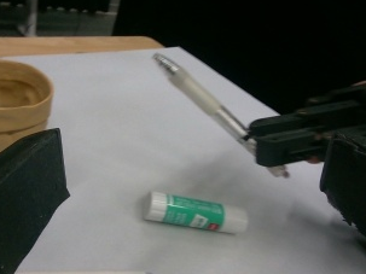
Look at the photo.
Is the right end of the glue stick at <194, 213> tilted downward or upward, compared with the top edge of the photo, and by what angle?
Down by 10°.

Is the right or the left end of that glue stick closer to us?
Left.

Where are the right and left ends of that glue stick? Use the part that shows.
<247, 223> and <145, 204>

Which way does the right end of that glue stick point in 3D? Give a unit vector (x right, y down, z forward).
x=0.93, y=0.24, z=0.29

